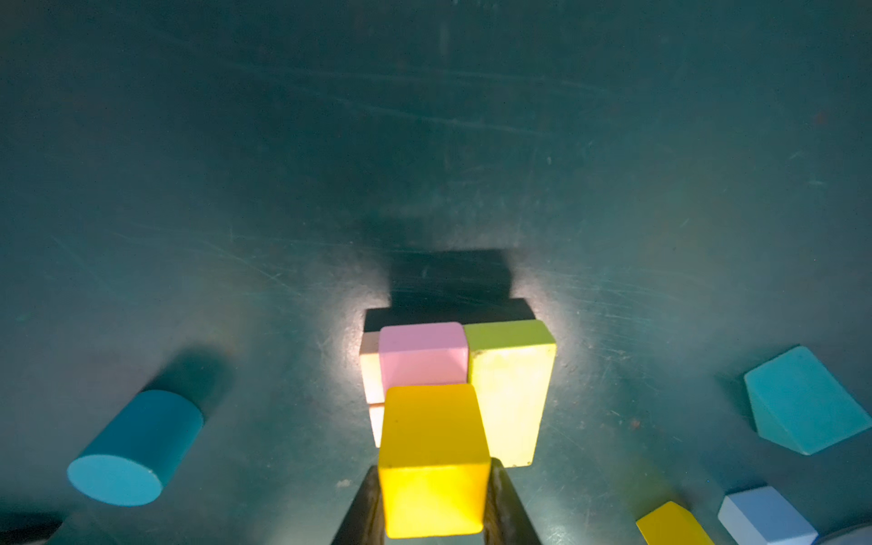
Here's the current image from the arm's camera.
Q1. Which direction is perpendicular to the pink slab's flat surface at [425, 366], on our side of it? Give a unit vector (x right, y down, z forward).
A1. [0.07, 0.30, -0.95]

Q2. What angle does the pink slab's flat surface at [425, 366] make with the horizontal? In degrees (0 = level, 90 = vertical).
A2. 7°

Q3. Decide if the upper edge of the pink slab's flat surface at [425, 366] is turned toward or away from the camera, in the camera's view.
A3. toward

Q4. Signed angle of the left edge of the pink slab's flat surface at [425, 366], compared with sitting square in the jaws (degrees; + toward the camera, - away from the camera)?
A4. 2

